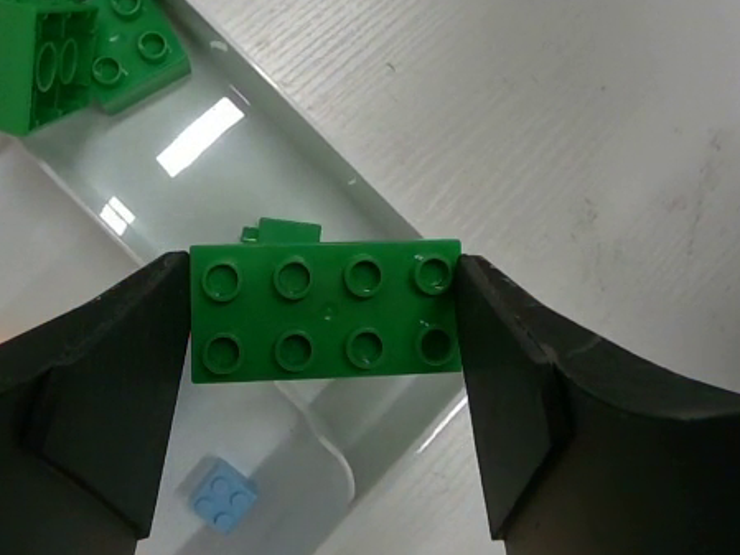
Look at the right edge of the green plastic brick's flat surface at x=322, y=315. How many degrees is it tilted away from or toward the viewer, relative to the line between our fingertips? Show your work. Normal (right, down, forward): (0.11, 0.15, -0.98)
Line between the fingertips: (1.00, -0.01, 0.01)
Result: Away from the viewer by 6 deg.
